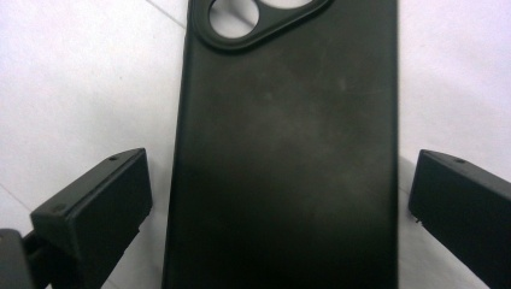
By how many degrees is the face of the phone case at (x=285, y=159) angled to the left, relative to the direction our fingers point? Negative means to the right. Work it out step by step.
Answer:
Normal (right, down, forward): (-0.03, -0.07, -1.00)
Fingers: (-0.01, -0.31, 0.95)
Result: 2
